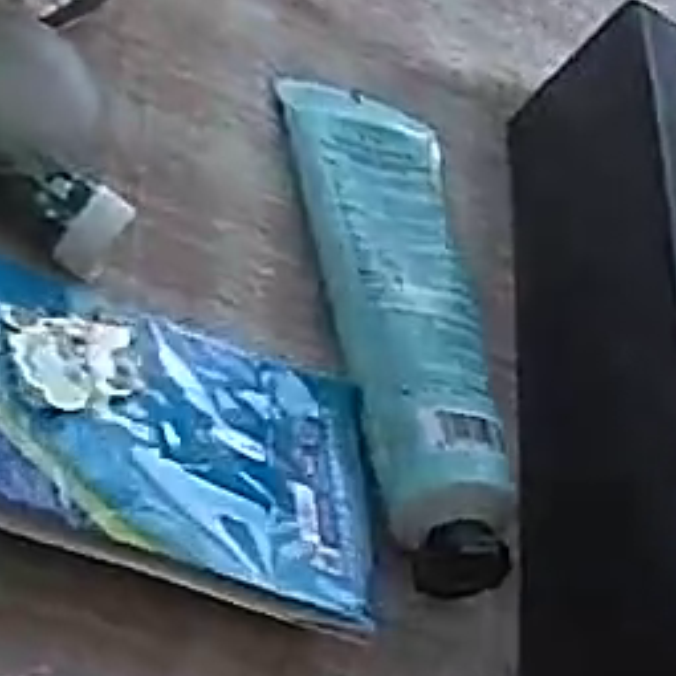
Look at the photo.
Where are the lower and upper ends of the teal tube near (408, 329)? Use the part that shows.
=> (463, 597) and (343, 64)
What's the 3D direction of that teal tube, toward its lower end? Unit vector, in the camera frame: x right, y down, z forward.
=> [0.14, 0.77, -0.62]
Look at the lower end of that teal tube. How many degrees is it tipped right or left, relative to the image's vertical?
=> Right by 13°.
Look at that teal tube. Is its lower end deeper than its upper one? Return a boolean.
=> False
